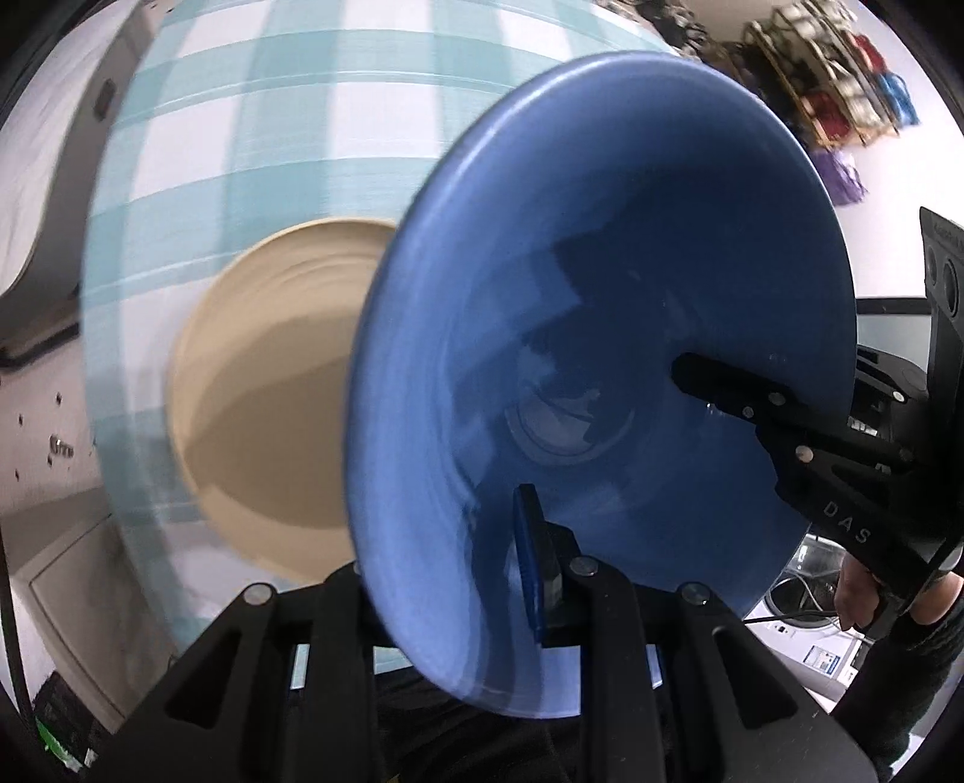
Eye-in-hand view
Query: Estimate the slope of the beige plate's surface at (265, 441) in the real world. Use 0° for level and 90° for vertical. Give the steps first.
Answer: Normal (right, down, forward): [0.41, 0.12, -0.90]
Up: [0.37, 0.06, -0.93]
Result: 5 degrees
